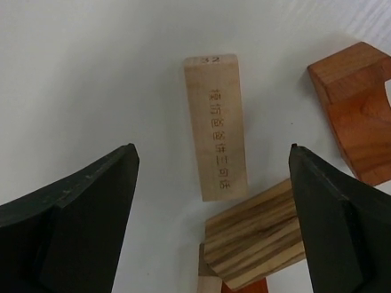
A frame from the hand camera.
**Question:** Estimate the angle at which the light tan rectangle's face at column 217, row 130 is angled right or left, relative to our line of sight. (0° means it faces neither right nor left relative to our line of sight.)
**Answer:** 0 degrees

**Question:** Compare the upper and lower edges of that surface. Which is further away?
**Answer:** lower

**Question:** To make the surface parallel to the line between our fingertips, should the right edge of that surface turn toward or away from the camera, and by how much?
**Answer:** turn it toward the camera by 1 degree

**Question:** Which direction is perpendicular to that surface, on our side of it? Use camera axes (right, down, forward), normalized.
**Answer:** (-0.06, 0.48, -0.88)

